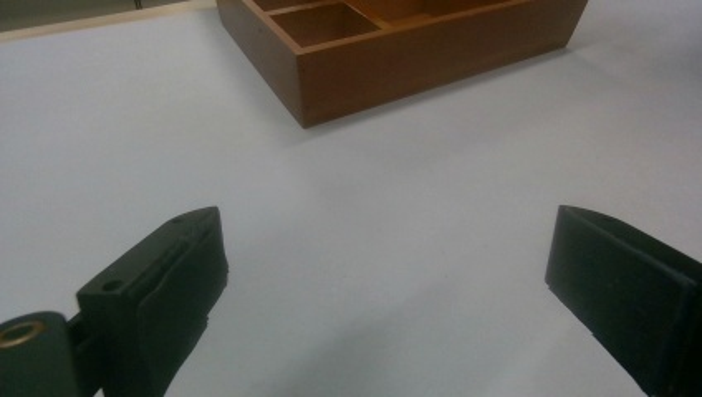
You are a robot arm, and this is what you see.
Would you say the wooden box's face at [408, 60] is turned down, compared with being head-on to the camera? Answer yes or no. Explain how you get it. Normal (right, down, forward): (0.48, 0.64, -0.60)
Result: yes
